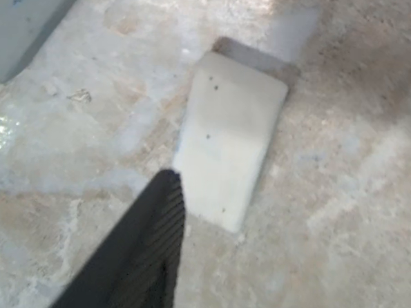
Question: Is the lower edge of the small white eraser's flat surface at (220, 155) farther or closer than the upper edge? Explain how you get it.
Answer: Normal (right, down, forward): x=-0.37, y=0.57, z=-0.73
Result: farther

